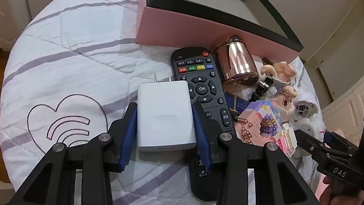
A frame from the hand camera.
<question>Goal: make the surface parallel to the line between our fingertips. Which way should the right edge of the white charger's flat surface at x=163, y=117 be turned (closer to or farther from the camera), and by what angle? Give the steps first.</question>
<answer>Normal (right, down, forward): (0.05, -0.43, -0.90)
Line between the fingertips: (0.99, -0.01, 0.13)
Result: Turn it farther from the camera by 3°</answer>
